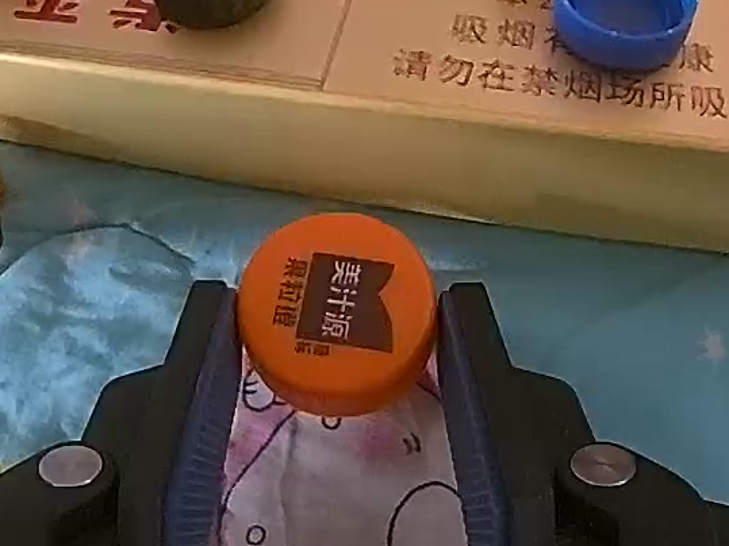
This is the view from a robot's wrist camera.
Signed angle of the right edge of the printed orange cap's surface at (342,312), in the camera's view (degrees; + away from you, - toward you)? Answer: -5
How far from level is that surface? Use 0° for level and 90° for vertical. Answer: 3 degrees.
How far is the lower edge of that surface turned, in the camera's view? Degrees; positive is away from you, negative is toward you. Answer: -22
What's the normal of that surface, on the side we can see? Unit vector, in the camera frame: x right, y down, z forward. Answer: (-0.05, -0.41, -0.91)
